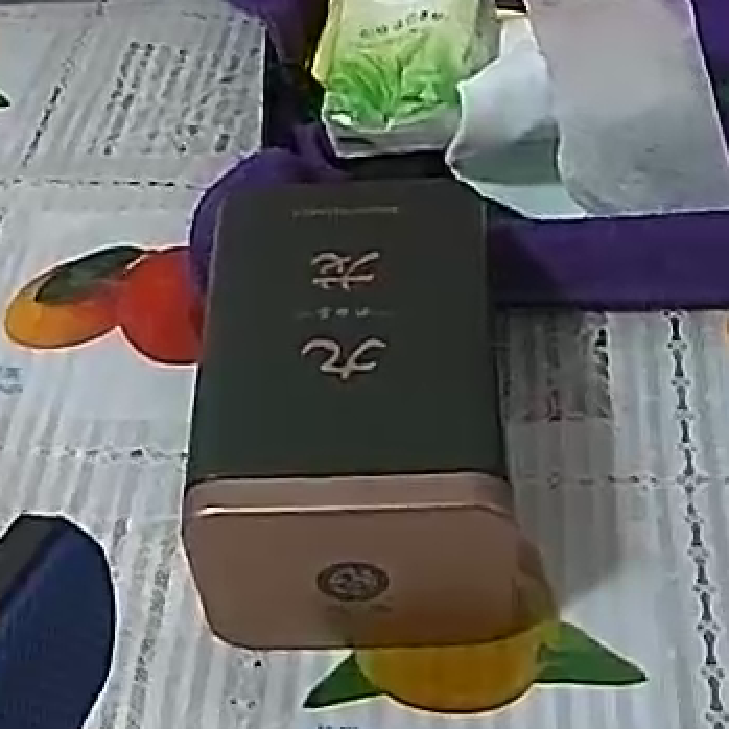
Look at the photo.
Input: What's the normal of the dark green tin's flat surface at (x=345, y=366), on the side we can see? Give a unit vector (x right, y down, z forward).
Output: x=-0.06, y=-0.67, z=-0.74
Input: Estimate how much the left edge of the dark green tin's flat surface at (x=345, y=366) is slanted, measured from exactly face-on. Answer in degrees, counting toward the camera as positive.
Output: -6
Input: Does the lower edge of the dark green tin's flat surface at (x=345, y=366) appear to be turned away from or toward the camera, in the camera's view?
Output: Toward the camera.
